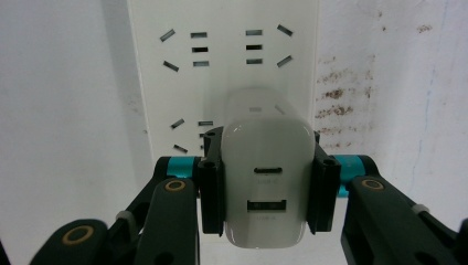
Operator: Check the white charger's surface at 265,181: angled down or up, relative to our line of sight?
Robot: down
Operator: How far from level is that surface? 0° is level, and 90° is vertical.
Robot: 1°
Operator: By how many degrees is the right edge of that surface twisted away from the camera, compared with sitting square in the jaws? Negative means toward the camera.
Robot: 0
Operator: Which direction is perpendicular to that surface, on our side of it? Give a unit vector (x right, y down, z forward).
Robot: [0.00, 0.31, -0.95]
